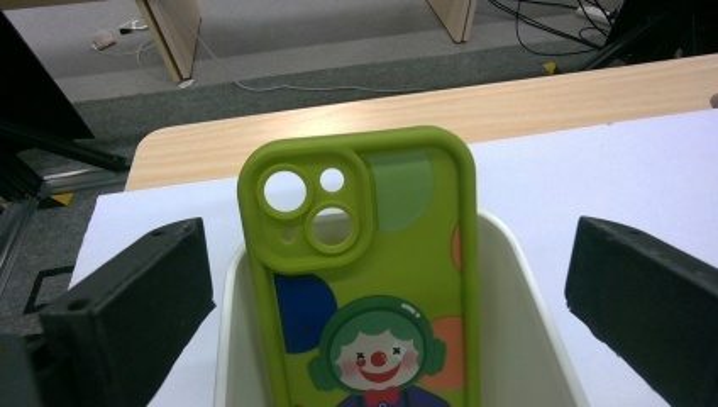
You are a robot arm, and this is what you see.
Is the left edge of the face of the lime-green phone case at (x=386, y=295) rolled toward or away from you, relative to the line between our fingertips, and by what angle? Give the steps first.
Normal (right, down, forward): [0.08, 0.22, -0.97]
Line between the fingertips: [1.00, 0.00, 0.00]
Result: 5 degrees toward me.

